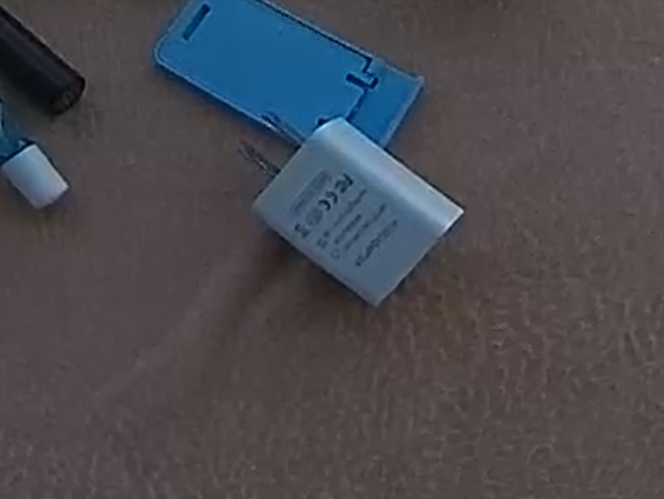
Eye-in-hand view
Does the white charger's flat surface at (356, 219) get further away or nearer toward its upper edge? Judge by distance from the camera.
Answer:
nearer
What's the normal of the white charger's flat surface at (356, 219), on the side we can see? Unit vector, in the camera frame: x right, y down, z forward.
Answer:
x=-0.30, y=0.25, z=-0.92
